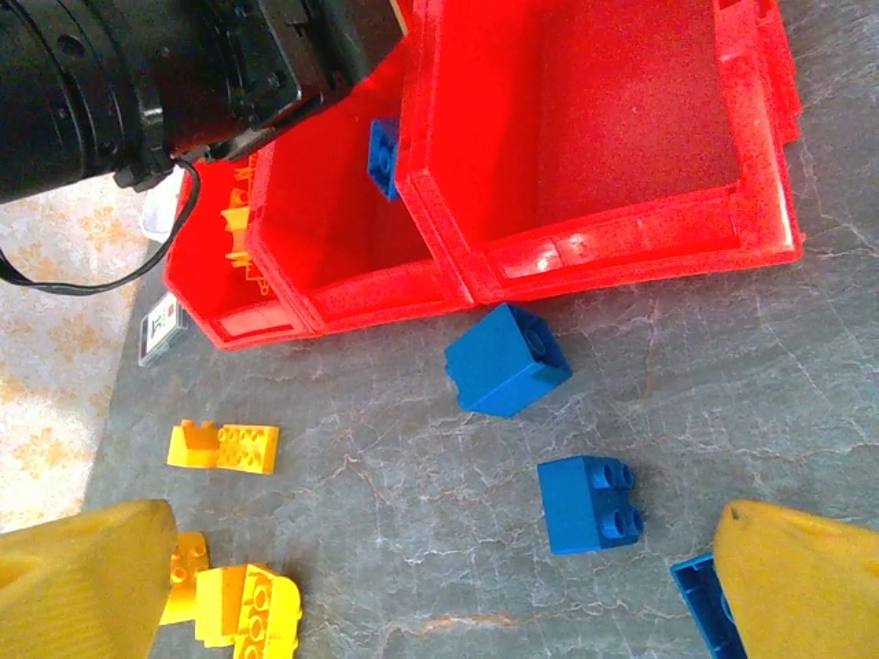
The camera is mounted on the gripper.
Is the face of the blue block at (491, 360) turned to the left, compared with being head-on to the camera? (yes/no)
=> yes
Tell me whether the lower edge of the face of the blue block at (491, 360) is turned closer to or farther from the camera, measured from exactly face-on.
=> closer to the camera
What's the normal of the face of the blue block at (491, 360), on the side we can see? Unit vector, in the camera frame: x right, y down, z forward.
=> (-0.66, -0.21, -0.72)
